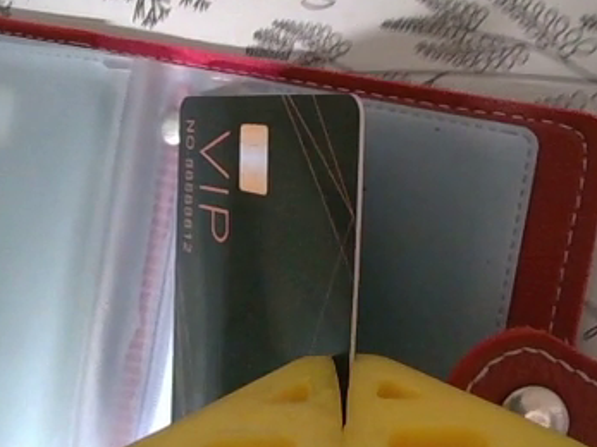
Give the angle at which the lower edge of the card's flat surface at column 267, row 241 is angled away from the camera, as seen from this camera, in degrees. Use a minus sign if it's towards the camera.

9

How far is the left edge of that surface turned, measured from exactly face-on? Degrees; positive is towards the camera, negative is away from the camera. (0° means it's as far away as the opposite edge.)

-42

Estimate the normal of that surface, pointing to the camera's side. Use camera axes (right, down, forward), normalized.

[-0.63, 0.10, -0.77]

